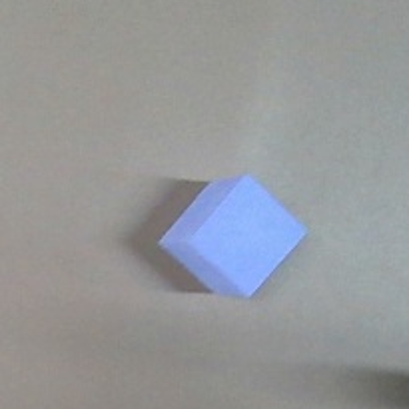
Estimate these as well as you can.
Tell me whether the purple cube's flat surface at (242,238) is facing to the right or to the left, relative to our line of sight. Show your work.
Normal (right, down, forward): x=0.36, y=-0.04, z=-0.93
Result: right

